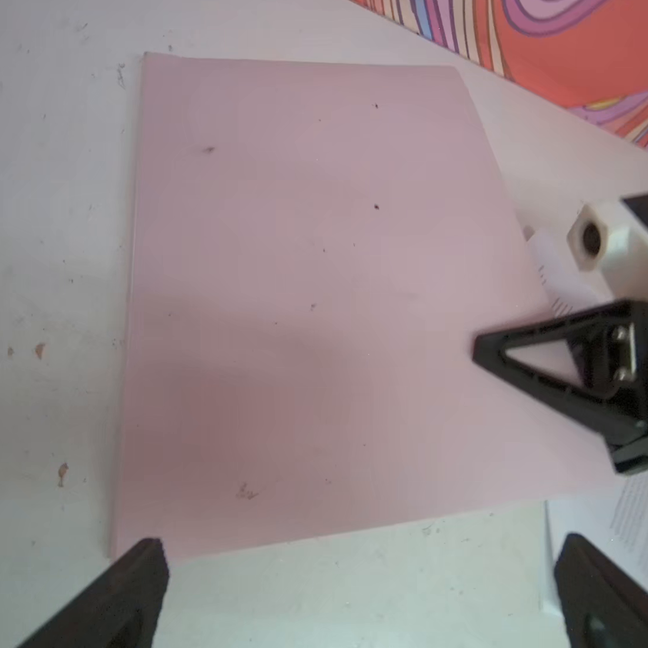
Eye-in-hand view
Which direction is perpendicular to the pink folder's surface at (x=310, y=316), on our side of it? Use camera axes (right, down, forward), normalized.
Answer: (0.01, -0.42, -0.91)
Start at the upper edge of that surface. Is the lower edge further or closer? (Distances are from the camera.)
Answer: closer
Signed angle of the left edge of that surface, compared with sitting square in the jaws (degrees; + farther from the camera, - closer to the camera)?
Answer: -4
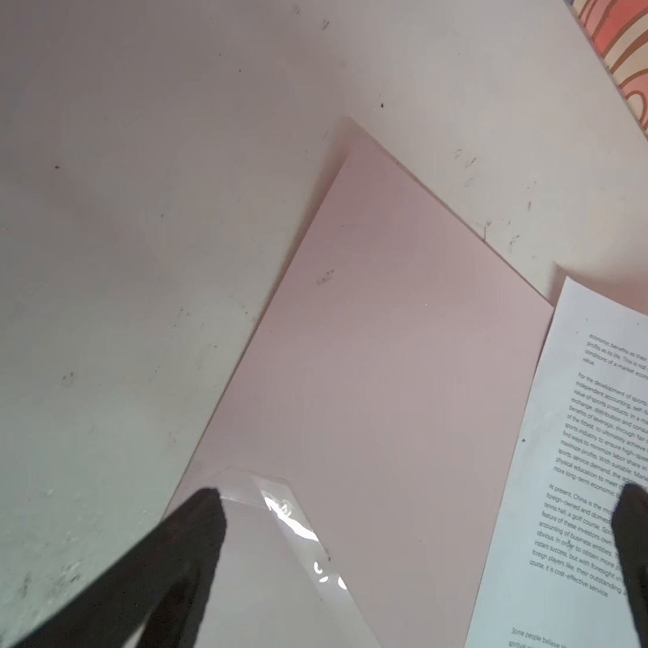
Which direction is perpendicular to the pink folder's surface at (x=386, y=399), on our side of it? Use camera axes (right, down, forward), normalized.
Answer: (0.38, 0.02, -0.92)
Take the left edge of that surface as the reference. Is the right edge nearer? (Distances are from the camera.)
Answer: no
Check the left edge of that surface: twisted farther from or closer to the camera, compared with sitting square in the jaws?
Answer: closer
